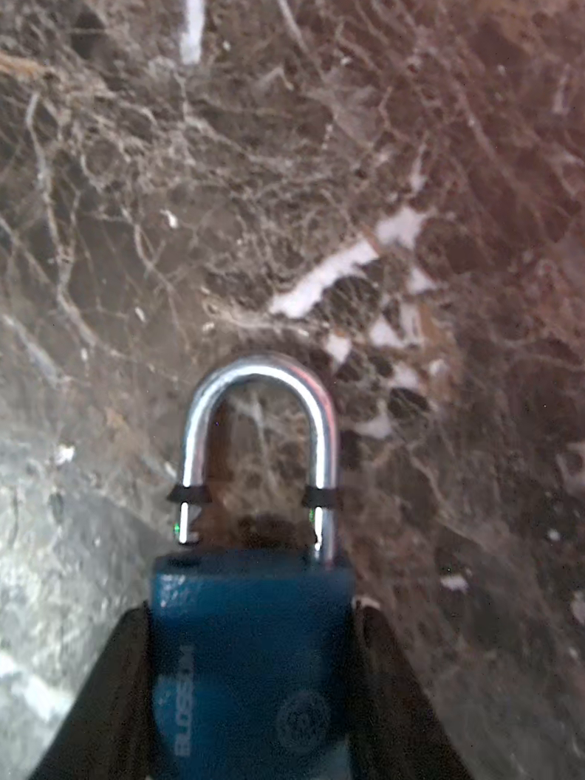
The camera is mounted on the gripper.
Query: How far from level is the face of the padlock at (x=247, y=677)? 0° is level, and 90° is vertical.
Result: 3°
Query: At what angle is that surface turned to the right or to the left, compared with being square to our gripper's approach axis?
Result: To the right by 5°
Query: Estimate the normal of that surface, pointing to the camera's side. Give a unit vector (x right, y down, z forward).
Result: [0.18, 0.00, -0.98]
